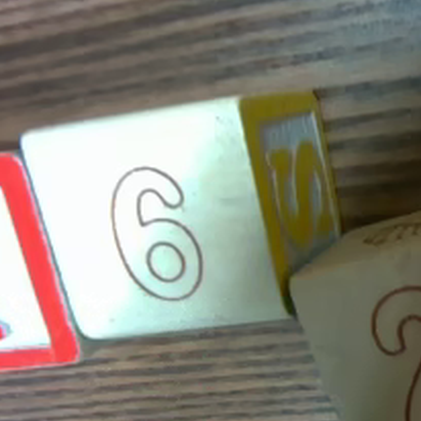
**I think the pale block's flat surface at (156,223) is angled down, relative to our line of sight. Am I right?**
yes

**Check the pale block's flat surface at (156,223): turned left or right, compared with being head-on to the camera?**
left

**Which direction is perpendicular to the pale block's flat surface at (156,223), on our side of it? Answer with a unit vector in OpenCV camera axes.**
(-0.43, 0.18, -0.88)

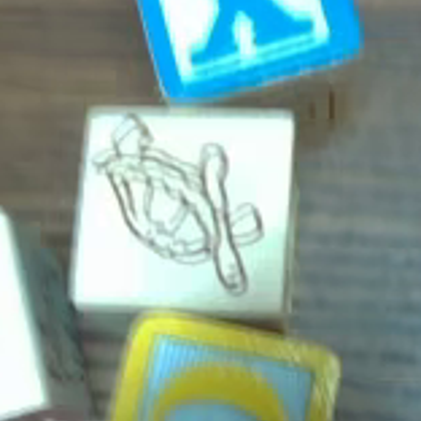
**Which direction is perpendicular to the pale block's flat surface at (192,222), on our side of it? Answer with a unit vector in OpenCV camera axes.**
(-0.12, -0.30, -0.95)

